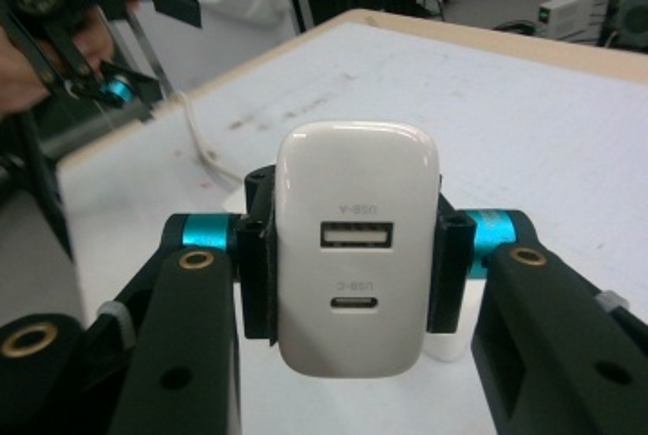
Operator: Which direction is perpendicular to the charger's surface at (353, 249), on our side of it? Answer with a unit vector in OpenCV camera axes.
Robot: [0.00, 0.18, -0.98]
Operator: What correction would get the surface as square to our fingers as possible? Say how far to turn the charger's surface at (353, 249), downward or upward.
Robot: Turn it down by 8°
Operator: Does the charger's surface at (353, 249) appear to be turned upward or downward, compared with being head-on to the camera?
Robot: Down
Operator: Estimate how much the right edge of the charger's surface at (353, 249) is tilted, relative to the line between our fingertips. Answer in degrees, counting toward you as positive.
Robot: 3
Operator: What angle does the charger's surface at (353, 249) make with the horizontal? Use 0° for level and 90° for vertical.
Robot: 57°
